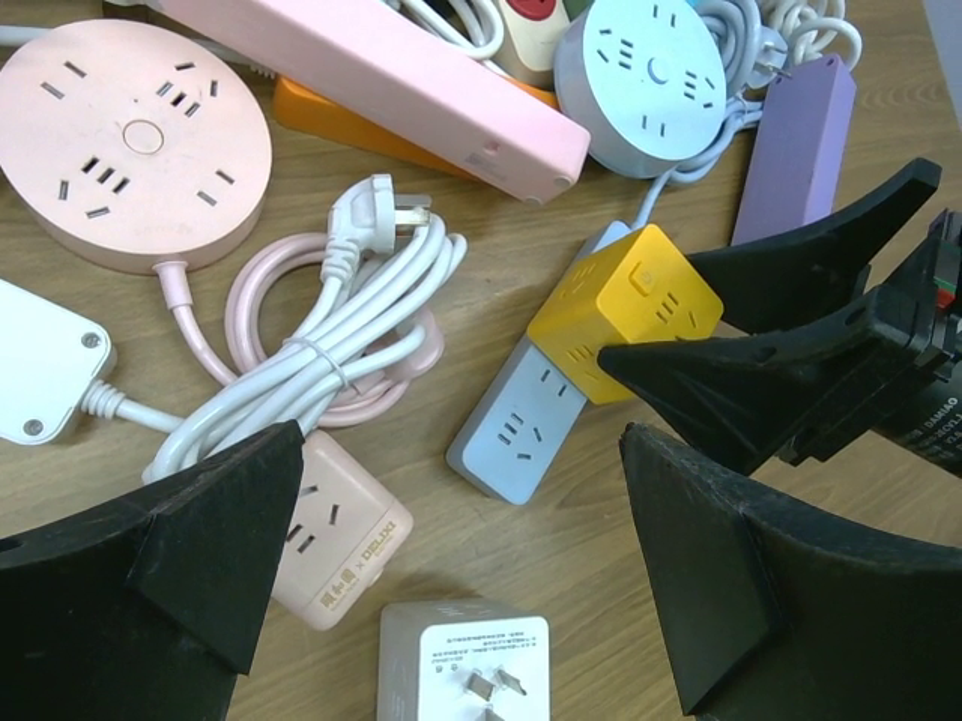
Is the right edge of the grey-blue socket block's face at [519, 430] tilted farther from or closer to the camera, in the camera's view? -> Farther from the camera.
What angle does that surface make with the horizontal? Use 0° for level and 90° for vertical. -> 1°.
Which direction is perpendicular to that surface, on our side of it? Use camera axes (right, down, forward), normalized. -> [0.42, -0.13, -0.90]
